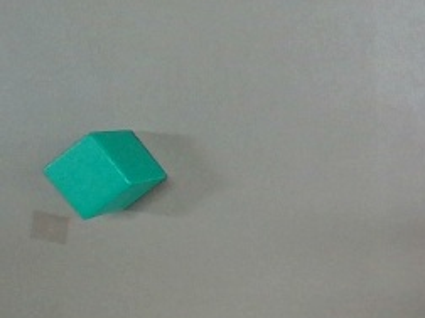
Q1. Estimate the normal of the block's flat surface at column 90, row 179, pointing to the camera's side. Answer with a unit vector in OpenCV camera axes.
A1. [-0.44, 0.10, -0.89]

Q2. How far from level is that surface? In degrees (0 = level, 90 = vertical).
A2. 1 deg

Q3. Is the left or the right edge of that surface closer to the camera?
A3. right

